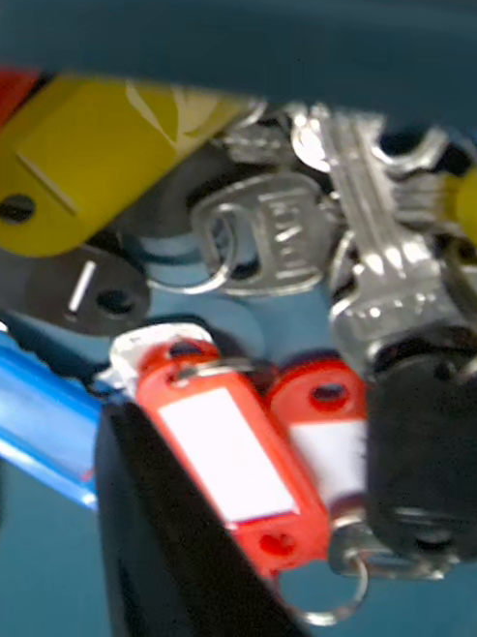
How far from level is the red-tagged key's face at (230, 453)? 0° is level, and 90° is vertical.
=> 9 degrees
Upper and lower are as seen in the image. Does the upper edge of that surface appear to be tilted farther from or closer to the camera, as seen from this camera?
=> Closer to the camera
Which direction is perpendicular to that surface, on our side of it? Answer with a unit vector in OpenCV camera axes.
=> (0.17, 0.62, -0.77)
